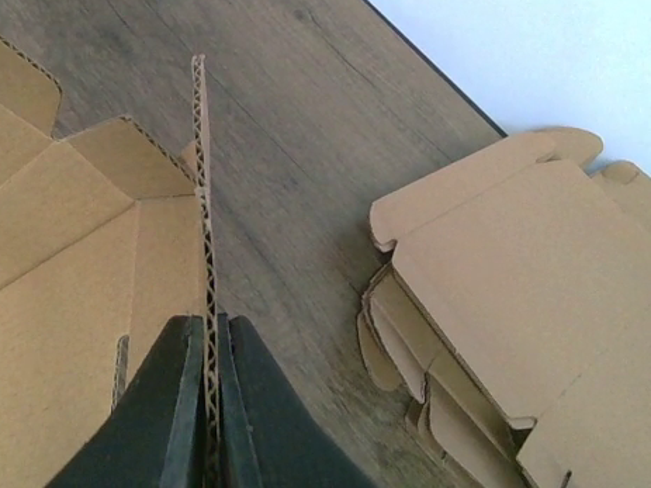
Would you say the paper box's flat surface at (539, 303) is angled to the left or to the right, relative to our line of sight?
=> right
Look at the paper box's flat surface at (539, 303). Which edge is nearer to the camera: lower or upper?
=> lower
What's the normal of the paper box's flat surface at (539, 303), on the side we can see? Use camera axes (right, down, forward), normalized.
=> [0.44, -0.46, -0.77]
